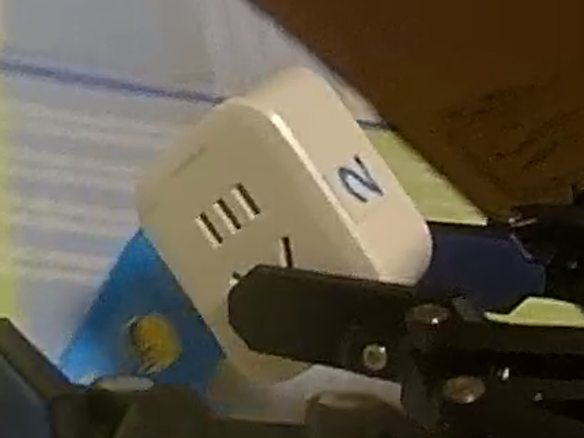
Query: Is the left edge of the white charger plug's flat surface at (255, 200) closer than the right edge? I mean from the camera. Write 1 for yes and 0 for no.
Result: 0
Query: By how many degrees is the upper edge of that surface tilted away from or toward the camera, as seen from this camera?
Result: Toward by 20 degrees.
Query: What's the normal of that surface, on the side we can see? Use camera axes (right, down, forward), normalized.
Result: x=-0.40, y=0.32, z=-0.86
